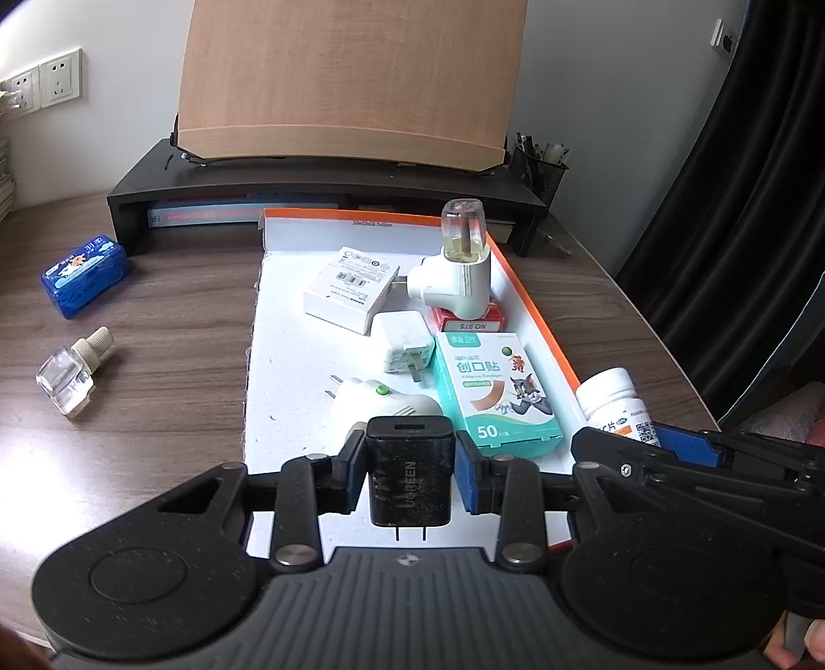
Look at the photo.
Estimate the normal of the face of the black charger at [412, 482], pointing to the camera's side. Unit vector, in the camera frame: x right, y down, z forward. (0.06, 0.13, -0.99)
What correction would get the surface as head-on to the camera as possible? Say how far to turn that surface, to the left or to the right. turn it left by 4°
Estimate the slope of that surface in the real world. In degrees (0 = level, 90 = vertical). 53°
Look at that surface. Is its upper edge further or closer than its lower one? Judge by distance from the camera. closer
